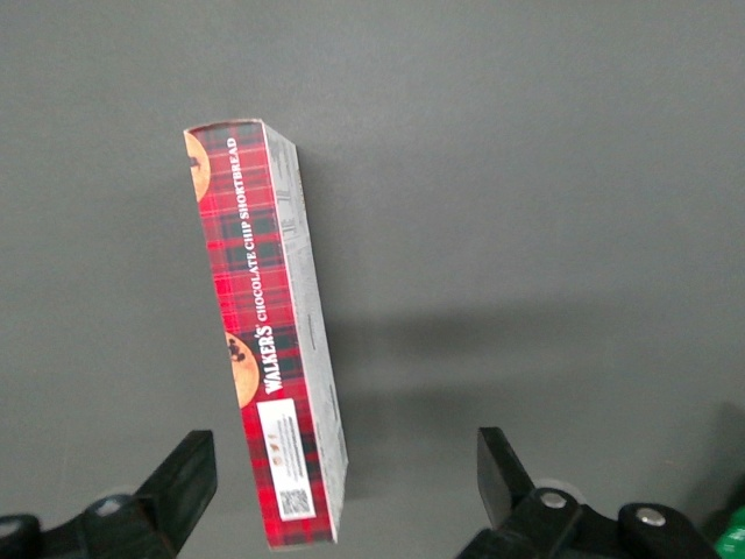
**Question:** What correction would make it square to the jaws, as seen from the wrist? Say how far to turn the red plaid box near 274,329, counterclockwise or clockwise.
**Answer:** Turn it 8° clockwise.

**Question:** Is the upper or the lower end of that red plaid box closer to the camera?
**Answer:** The upper end.

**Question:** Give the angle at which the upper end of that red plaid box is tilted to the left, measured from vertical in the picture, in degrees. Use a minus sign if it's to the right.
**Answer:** 10

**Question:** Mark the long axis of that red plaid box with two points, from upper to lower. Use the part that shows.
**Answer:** 237,120 and 314,547

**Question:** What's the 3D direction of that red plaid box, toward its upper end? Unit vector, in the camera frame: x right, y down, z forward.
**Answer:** [-0.15, -0.98, -0.11]

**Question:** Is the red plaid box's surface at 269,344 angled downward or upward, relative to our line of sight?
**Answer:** Downward.

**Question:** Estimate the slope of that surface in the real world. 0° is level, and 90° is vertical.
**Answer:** 2°.

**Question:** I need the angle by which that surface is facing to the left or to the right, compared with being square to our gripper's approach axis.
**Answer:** 1° to the left.

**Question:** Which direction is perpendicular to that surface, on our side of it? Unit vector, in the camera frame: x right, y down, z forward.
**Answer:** [-0.01, 0.13, -0.99]

